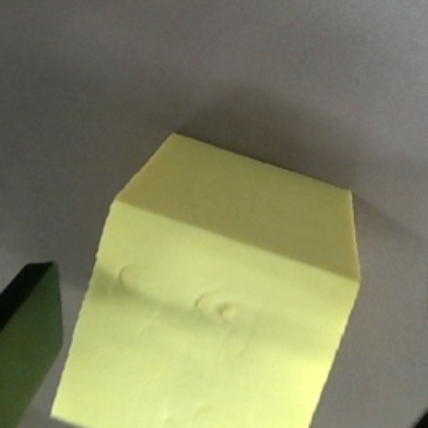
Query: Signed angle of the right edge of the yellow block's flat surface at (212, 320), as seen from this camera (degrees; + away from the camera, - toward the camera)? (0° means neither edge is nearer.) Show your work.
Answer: Normal (right, down, forward): x=-0.15, y=0.32, z=-0.94
Result: -10
